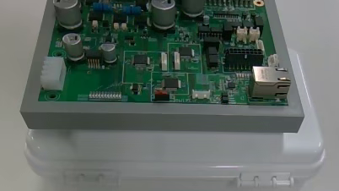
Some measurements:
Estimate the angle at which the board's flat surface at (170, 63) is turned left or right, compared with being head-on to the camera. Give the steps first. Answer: Normal (right, down, forward): [0.01, -0.78, -0.63]
Result: Right by 1 deg
